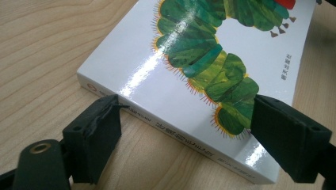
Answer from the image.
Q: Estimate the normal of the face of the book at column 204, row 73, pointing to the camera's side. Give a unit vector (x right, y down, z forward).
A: [0.22, -0.35, -0.91]
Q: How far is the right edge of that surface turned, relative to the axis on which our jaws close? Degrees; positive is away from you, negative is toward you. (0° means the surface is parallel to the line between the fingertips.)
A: 13
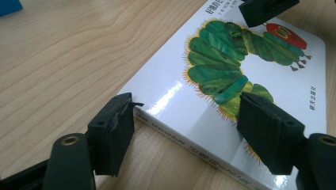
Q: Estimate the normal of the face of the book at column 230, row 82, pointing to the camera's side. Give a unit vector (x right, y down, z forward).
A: [0.16, -0.51, -0.84]
